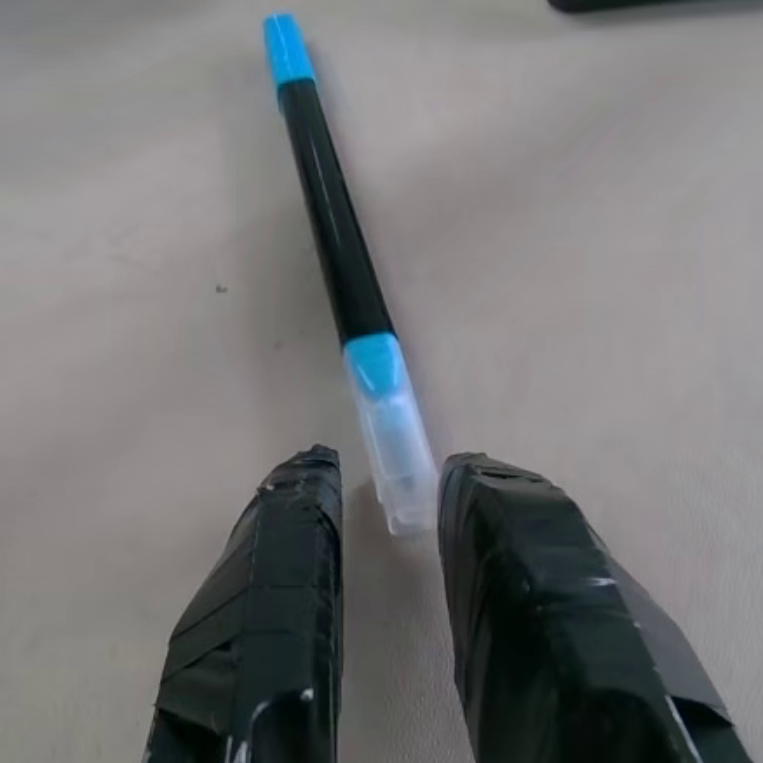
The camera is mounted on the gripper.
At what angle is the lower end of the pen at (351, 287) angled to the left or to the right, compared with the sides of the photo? Right by 15 deg.
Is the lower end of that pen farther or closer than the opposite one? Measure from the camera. Closer.
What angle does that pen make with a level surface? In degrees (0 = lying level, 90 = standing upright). 0 deg.
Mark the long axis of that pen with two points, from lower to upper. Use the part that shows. (417, 532) and (276, 14)
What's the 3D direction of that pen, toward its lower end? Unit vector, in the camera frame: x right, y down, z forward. x=0.22, y=0.80, z=-0.55
